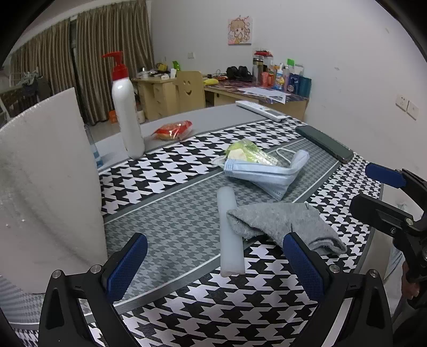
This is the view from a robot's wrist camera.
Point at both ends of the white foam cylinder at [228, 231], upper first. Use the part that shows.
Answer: [221, 186] and [233, 276]
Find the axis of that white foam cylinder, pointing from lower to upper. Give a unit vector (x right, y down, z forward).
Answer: x=-0.06, y=-0.66, z=0.75
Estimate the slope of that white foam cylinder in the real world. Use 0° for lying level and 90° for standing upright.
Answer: 3 degrees
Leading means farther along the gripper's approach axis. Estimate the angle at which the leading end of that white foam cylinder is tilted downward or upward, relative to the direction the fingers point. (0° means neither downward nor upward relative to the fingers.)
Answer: Up by 31 degrees
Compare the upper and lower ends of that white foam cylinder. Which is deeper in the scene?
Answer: Upper
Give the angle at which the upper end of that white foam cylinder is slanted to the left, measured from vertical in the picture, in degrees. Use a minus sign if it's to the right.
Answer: 7
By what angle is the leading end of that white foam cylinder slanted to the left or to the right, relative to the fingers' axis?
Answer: Left by 4 degrees
